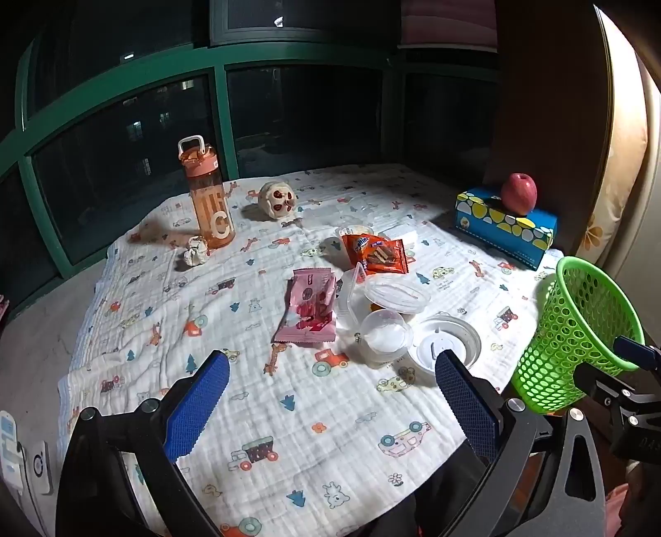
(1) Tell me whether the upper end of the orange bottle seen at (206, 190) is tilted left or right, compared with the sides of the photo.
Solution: left
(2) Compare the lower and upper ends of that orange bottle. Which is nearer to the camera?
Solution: upper
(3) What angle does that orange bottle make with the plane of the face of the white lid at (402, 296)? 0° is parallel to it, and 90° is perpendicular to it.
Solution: 63 deg
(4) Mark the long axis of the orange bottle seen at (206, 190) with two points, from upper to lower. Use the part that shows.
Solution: (193, 134) and (223, 246)
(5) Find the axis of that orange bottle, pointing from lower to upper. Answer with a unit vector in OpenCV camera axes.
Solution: (-0.06, -0.79, -0.61)
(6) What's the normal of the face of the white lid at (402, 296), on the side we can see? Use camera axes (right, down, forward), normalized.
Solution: (0.20, -0.95, -0.25)
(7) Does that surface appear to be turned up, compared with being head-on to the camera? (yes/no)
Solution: yes
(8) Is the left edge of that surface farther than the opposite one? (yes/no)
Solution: no
